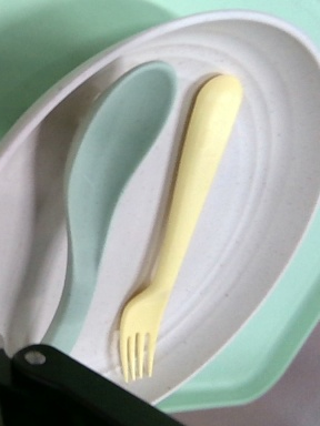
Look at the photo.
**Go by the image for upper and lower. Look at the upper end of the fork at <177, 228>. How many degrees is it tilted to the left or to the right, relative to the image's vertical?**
19 degrees right

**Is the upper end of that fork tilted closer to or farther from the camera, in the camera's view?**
closer

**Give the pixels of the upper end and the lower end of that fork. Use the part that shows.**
<231, 75> and <123, 379>

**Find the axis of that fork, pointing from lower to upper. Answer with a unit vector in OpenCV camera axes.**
x=0.29, y=-0.89, z=-0.35

